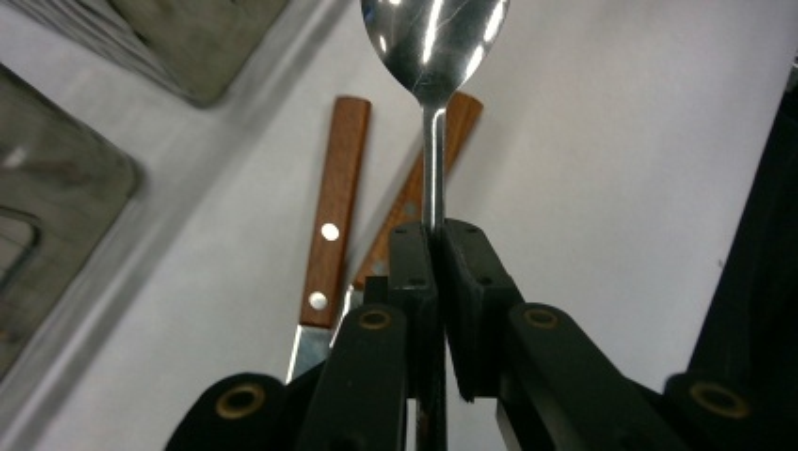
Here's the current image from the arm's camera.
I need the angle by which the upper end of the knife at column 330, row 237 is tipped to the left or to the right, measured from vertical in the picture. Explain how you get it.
Ends: upper column 356, row 97; lower column 304, row 382
Result: right by 10 deg
